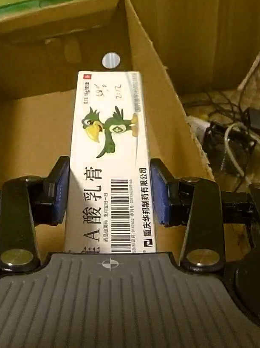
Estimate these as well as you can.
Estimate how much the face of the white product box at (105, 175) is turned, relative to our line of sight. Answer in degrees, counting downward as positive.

-28

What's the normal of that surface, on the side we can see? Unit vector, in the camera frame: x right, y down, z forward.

(0.03, -0.47, -0.88)

